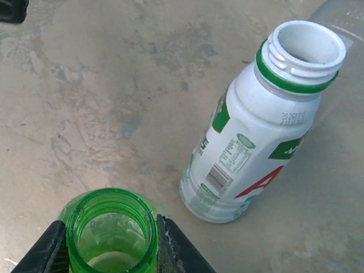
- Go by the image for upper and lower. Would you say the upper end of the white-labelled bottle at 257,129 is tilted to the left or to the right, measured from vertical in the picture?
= Right
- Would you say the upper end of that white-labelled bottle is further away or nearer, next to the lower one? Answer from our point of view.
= Nearer
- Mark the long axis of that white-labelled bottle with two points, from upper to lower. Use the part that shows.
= 318,24 and 202,219
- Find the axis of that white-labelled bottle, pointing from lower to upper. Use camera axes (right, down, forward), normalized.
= [0.21, -0.64, -0.74]
